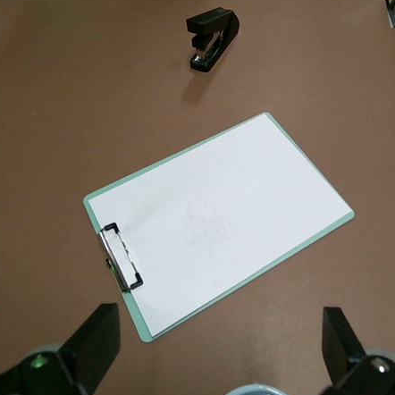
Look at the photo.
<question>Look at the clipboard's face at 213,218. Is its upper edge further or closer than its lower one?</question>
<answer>Further.</answer>
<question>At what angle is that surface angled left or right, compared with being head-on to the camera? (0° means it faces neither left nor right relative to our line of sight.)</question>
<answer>5 degrees left.</answer>
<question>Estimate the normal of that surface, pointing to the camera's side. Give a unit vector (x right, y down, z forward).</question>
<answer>x=-0.12, y=-0.50, z=-0.86</answer>
